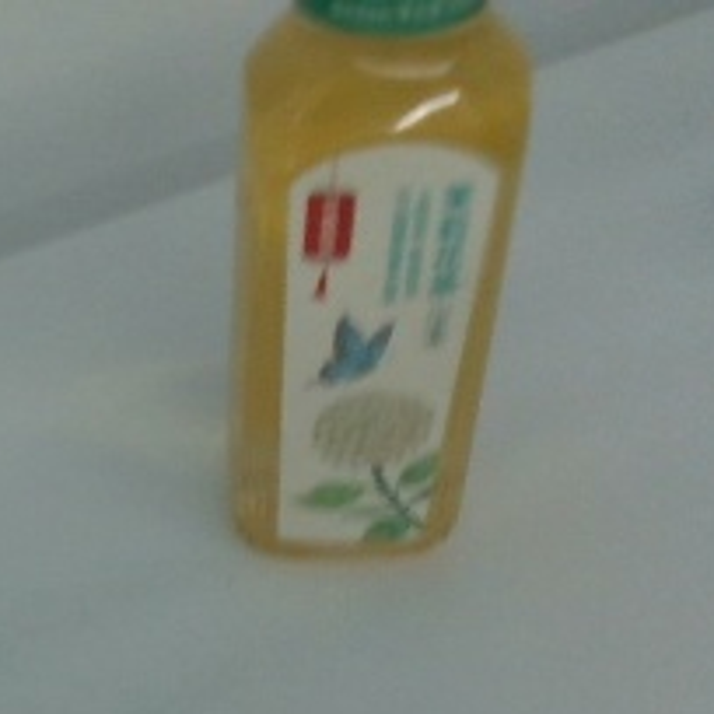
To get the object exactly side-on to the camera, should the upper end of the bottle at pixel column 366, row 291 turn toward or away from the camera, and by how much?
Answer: Turn it away from the camera by 35 degrees.
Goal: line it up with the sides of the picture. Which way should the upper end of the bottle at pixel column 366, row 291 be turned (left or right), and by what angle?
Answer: Turn it left by 7 degrees.
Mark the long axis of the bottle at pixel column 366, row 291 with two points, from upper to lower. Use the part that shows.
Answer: column 399, row 1 and column 335, row 558
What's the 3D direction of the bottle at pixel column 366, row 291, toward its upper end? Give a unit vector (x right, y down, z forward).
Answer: [0.07, -0.81, -0.59]
